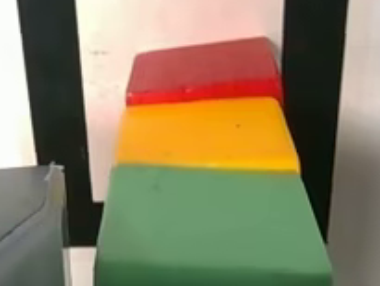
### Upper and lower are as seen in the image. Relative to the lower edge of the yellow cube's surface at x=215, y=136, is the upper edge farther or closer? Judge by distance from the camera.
Farther

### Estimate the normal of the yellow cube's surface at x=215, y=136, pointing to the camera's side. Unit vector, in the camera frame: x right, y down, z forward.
(-0.03, -0.92, -0.40)

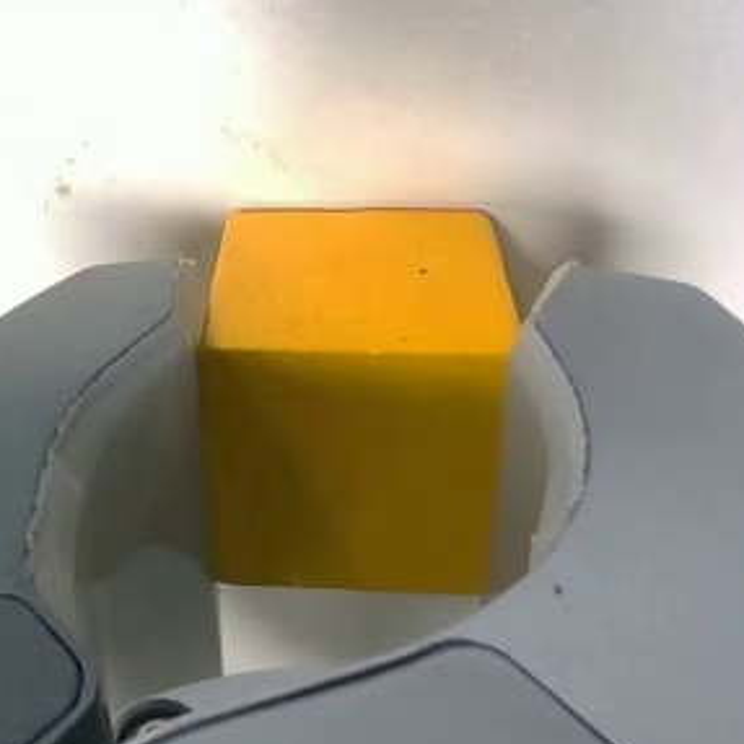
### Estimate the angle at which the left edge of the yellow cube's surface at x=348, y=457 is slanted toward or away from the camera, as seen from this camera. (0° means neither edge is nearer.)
Toward by 2°

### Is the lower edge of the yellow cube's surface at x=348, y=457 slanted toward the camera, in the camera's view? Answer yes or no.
No

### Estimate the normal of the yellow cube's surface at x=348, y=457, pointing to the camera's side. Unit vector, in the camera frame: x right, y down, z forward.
(0.05, 0.43, -0.90)

